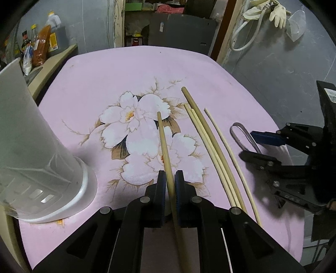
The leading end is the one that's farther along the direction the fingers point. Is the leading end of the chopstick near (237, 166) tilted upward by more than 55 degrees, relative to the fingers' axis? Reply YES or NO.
NO
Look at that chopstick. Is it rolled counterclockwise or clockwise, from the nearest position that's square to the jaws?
CCW.
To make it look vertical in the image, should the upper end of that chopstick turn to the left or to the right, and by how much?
Turn it right by 25 degrees.
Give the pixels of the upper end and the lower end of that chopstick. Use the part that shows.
(204, 108) and (260, 226)
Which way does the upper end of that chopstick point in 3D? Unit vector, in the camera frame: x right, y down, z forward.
x=-0.30, y=-0.81, z=0.50
